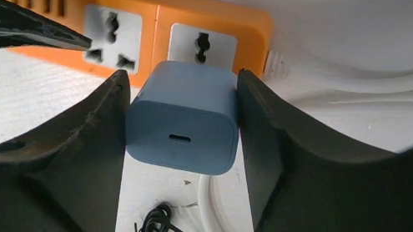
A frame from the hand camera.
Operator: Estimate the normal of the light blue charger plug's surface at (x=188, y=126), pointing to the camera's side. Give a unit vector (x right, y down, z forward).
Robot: [-0.06, 0.44, -0.89]
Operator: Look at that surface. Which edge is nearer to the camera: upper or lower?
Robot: Upper
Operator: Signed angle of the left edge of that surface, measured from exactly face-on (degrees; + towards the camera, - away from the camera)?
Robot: -7
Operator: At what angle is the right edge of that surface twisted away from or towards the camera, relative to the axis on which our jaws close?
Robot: Towards by 6 degrees
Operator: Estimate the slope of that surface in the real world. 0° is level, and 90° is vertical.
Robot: 14 degrees
